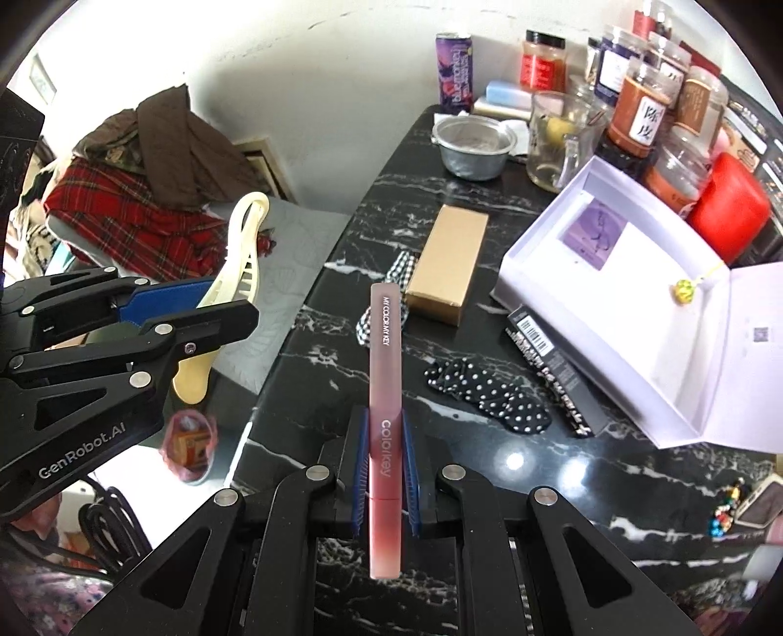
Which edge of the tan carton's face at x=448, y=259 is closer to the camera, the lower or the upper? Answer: Lower.
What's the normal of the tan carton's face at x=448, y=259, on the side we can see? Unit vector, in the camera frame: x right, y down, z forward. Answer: [-0.16, -0.43, -0.89]
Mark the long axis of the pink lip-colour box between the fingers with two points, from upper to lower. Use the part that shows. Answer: x=386, y=282 and x=384, y=579
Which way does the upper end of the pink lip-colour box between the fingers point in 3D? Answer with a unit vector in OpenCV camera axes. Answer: [0.00, -0.95, 0.30]
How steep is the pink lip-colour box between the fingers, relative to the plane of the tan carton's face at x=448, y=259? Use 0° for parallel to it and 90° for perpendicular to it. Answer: 9°.
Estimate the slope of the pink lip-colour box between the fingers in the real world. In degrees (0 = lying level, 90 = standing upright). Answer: 8°.
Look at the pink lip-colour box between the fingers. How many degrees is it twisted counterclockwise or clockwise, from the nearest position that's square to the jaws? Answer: 0°.
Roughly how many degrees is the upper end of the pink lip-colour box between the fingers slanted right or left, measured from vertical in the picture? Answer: 0°.
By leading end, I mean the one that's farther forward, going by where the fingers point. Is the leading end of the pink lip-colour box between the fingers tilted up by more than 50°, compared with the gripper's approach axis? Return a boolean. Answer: True
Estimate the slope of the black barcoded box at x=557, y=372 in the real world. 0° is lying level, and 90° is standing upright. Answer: 1°.
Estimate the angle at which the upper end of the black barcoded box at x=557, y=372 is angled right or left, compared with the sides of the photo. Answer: 37° left.
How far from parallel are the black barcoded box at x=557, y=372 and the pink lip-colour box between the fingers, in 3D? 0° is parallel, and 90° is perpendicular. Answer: 34°.
